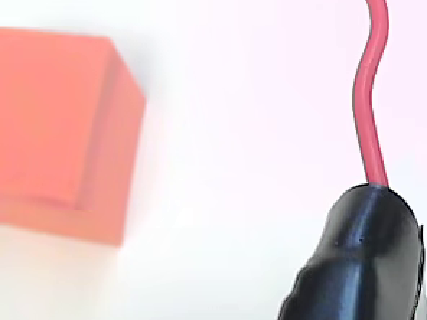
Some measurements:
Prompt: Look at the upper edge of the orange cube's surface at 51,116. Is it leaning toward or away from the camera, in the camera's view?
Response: away from the camera

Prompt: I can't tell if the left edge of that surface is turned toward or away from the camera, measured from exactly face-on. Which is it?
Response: away from the camera

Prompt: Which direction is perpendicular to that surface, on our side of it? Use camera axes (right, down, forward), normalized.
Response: [-0.17, -0.32, -0.93]

